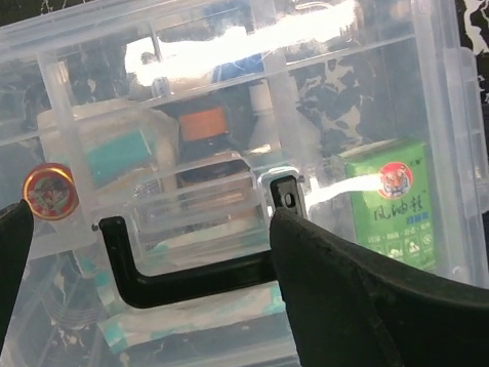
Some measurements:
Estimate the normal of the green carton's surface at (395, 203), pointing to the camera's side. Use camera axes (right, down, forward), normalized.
x=0.28, y=0.19, z=-0.94

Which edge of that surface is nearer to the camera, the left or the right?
The left edge.

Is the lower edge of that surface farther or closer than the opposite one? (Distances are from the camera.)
Farther.

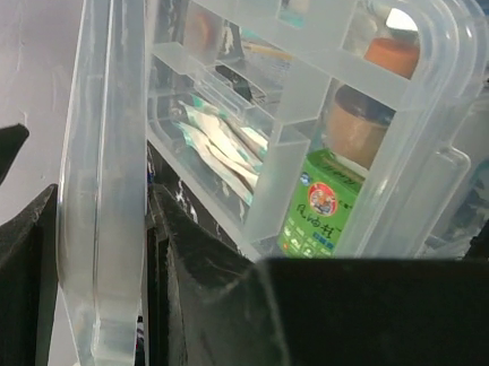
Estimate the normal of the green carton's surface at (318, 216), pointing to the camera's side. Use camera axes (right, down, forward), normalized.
x=-0.78, y=0.21, z=-0.59

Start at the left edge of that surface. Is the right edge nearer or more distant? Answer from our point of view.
Nearer.

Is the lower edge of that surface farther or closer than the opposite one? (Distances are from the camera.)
Farther.

